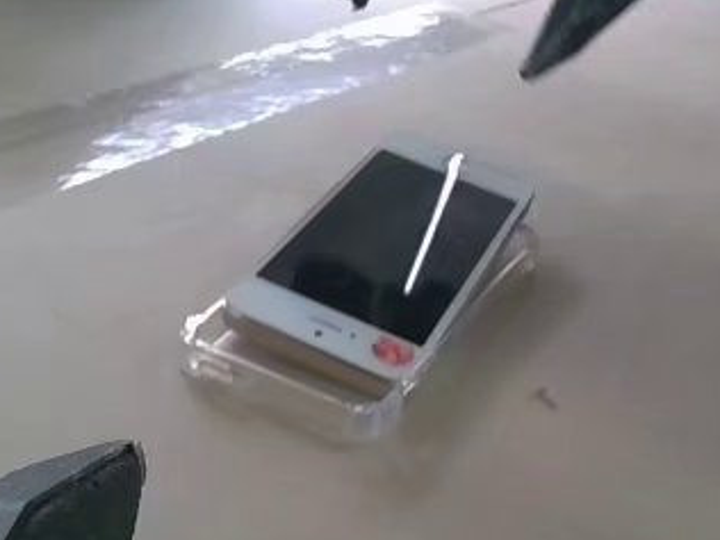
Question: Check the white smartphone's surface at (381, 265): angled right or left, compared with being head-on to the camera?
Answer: Right.

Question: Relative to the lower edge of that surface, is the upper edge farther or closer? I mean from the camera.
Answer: Farther.

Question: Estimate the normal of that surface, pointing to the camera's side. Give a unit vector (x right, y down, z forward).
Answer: x=0.13, y=-0.79, z=-0.61

